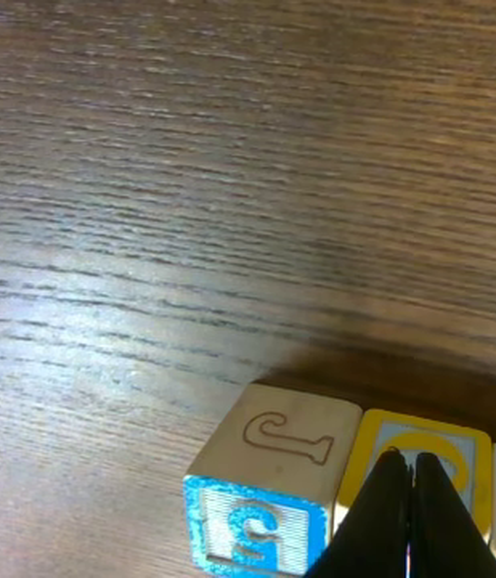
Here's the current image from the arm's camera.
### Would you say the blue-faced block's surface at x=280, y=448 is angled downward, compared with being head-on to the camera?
No.

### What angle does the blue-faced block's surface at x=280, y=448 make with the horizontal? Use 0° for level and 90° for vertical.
86 degrees.

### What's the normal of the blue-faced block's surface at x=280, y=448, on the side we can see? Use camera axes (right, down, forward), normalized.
x=-0.07, y=-0.86, z=-0.51

